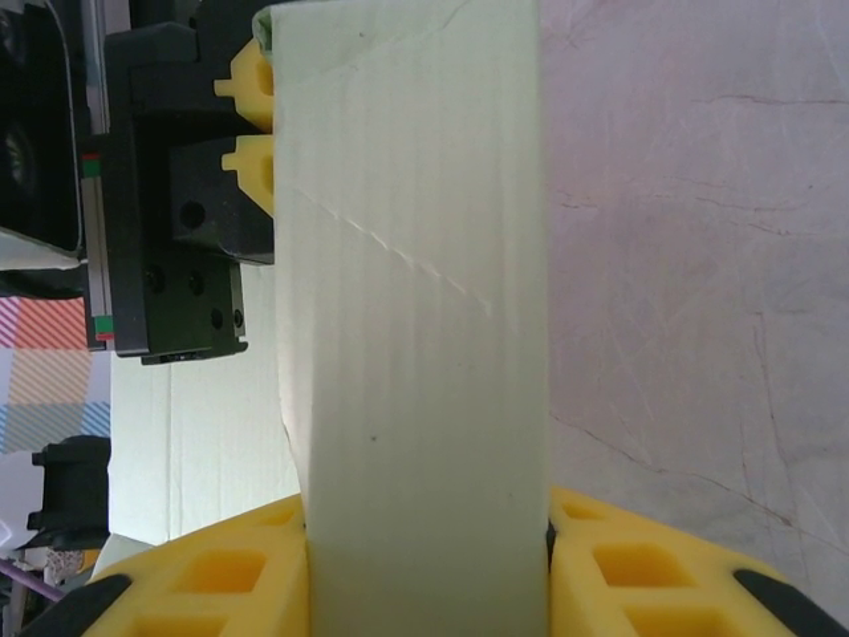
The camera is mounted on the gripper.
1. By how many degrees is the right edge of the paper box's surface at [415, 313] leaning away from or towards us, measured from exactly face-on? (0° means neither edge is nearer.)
3° towards
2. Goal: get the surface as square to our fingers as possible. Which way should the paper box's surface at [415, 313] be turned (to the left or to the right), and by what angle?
turn it 2° right
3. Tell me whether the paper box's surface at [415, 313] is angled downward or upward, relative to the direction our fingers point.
up
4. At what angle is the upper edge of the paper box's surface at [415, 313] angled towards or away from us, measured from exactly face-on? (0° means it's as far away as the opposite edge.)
3° away
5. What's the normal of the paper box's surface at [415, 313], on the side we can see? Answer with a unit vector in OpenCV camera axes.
(-0.03, -0.04, -1.00)
